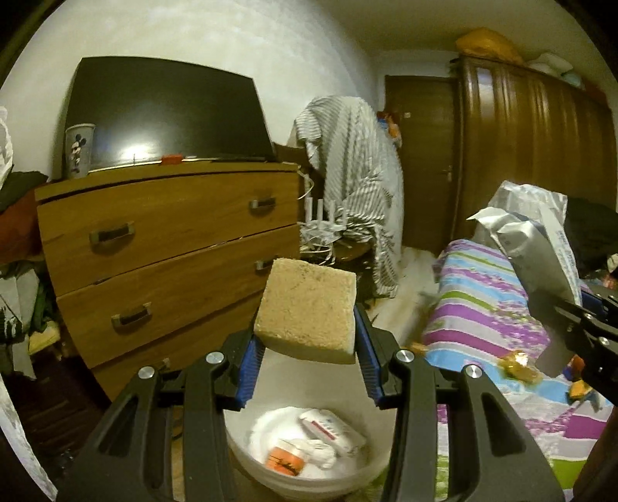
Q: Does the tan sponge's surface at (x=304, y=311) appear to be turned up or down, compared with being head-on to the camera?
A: Up
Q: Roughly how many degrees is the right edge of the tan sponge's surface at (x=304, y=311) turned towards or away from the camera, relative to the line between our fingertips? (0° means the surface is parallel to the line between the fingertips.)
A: 5 degrees away
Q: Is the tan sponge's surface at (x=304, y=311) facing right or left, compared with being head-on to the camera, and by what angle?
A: 4 degrees right
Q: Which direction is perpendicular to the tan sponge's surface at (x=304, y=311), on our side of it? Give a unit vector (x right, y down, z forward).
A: (0.09, -0.54, -0.84)
